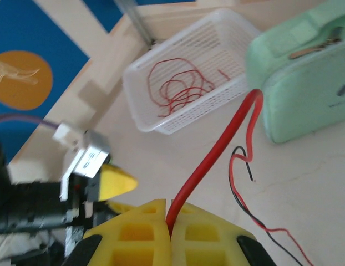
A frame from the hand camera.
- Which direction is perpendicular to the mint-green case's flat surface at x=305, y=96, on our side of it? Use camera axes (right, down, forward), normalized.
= (0.20, 0.79, -0.58)
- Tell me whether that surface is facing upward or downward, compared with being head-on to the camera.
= downward
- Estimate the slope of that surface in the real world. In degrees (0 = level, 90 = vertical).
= 89 degrees
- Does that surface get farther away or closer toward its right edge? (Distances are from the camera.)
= farther away
